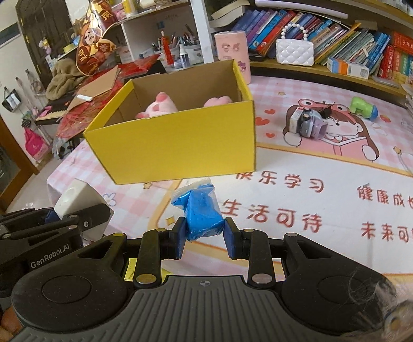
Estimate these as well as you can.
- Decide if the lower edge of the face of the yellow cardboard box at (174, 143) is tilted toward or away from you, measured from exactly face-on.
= away from me
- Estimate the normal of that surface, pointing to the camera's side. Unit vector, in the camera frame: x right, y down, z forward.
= (-0.02, 0.73, -0.68)
